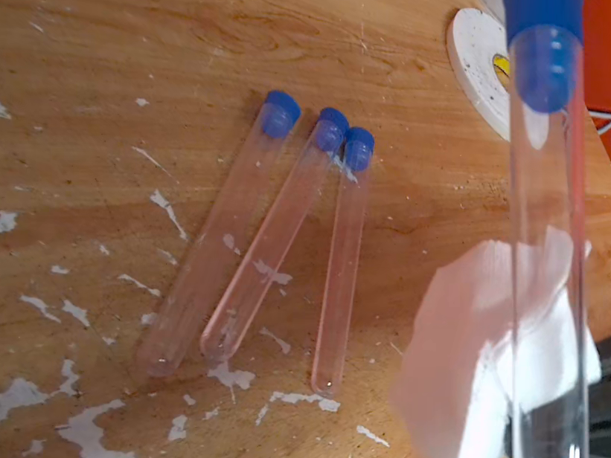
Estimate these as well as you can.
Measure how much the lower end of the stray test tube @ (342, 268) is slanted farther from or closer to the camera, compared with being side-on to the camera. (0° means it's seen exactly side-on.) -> closer to the camera by 37°
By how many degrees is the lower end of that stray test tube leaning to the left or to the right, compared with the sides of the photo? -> to the left by 7°
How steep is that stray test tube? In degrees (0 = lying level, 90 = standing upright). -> 0°
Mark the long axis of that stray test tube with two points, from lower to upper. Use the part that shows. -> (325, 397) and (360, 128)
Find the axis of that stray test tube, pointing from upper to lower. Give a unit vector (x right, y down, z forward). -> x=-0.18, y=0.77, z=-0.61
